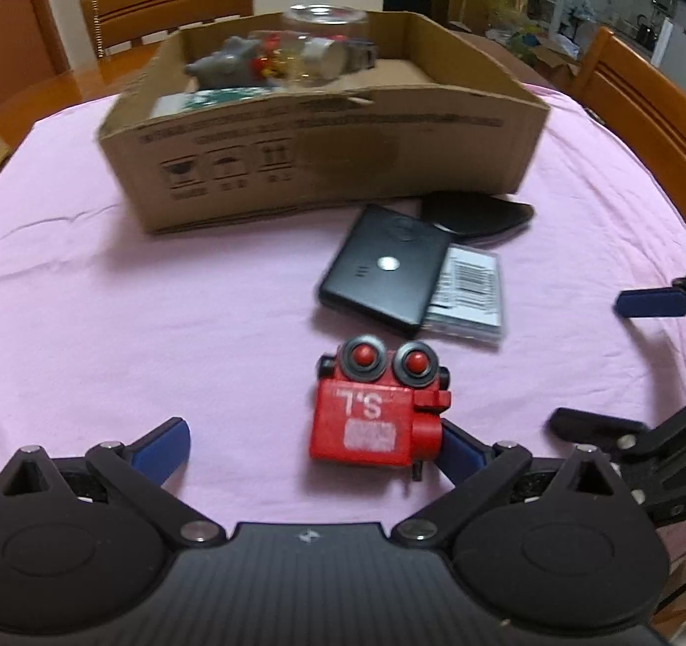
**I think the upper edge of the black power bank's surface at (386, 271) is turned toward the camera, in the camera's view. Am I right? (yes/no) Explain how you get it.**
Normal (right, down, forward): (0.07, -0.49, -0.87)
Result: No

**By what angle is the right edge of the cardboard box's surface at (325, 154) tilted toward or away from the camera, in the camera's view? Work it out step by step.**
Normal (right, down, forward): (0.18, 0.85, -0.49)
Result: 12 degrees away from the camera

